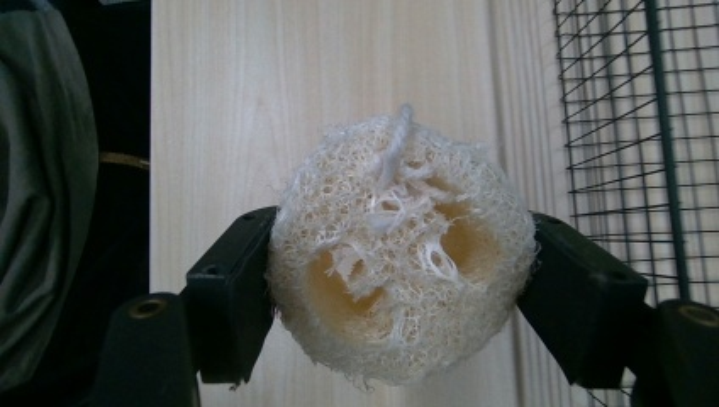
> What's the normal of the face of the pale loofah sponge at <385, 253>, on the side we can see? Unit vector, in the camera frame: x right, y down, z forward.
(-0.02, 0.16, -0.99)
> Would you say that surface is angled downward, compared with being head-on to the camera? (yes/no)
yes
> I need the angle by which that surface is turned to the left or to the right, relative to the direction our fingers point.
left by 2 degrees
